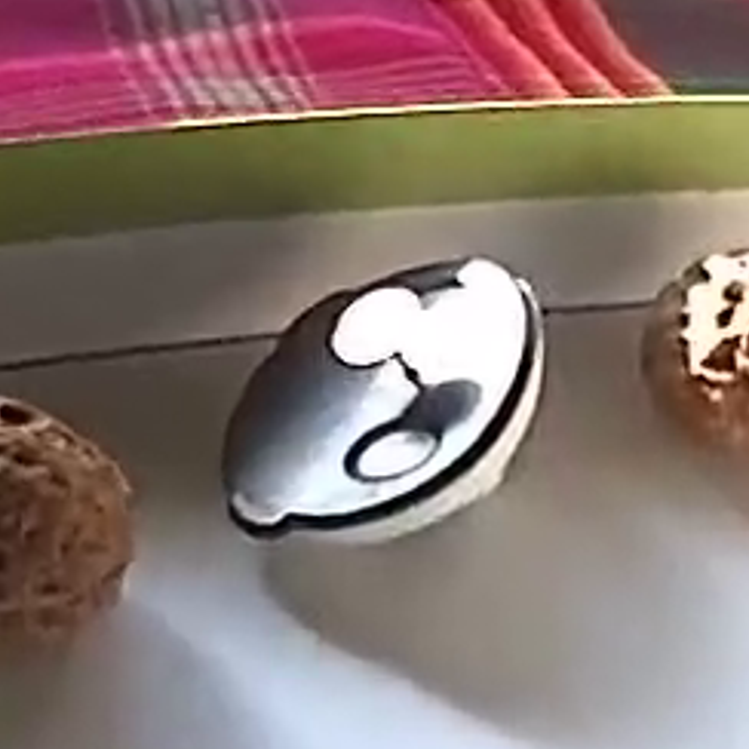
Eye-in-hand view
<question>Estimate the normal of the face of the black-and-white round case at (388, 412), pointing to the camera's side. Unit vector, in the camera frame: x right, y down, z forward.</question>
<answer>[-0.39, -0.69, -0.61]</answer>
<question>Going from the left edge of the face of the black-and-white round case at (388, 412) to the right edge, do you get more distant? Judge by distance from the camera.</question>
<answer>no</answer>
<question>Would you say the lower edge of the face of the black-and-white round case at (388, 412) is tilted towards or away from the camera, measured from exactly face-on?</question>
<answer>towards the camera</answer>
